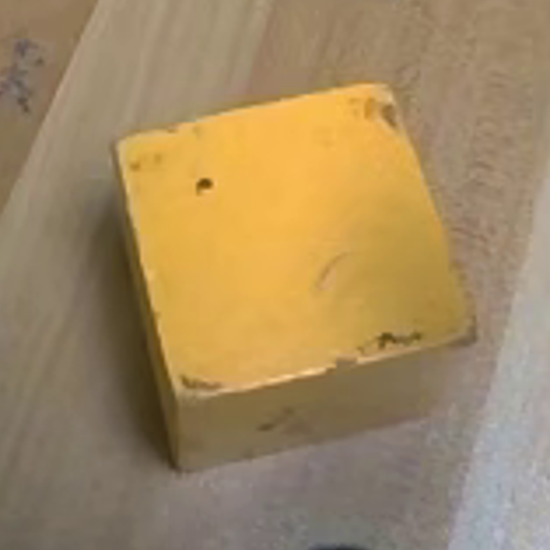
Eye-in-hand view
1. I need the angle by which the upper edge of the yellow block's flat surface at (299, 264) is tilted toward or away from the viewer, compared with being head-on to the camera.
away from the viewer by 19°
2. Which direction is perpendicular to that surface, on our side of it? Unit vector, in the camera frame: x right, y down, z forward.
[0.07, -0.32, -0.94]
